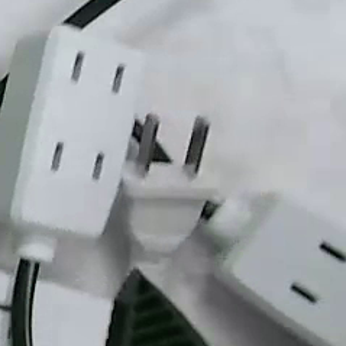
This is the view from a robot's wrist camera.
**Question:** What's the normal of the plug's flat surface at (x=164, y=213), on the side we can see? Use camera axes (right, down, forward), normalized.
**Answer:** x=-0.13, y=0.12, z=-0.98

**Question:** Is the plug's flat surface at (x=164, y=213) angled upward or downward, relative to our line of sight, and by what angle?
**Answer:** 10° down

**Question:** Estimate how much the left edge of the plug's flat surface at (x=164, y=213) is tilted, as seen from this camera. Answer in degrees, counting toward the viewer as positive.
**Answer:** -9

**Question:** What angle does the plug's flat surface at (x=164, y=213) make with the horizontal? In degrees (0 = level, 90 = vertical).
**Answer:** 22°

